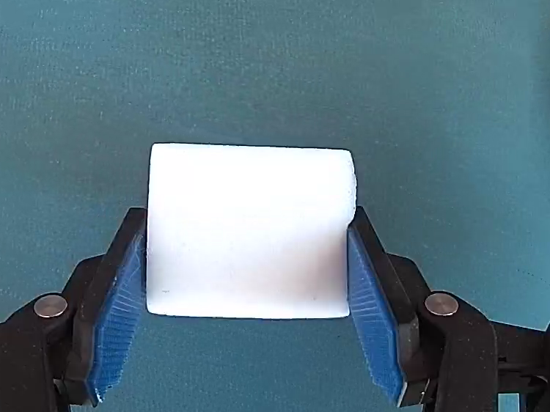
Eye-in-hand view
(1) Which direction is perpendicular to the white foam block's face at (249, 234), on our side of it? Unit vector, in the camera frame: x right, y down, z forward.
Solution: [0.18, 0.01, -0.98]
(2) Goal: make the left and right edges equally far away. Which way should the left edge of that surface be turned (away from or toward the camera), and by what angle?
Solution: Turn it away from the camera by 7 degrees
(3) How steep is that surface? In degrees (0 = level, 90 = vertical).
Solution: 3 degrees
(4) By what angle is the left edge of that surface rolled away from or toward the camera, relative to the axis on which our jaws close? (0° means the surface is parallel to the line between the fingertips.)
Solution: Toward the camera by 7 degrees
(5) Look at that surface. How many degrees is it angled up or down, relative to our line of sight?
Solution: Down by 4 degrees
